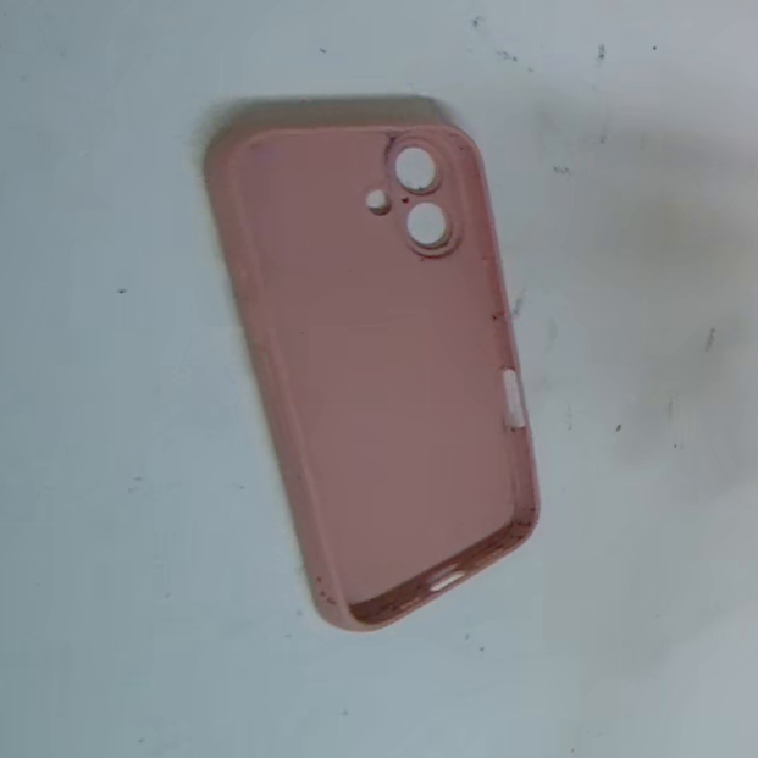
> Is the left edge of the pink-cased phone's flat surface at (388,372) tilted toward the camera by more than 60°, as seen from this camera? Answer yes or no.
No
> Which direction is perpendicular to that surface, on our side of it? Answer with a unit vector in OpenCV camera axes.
(0.62, 0.05, -0.78)
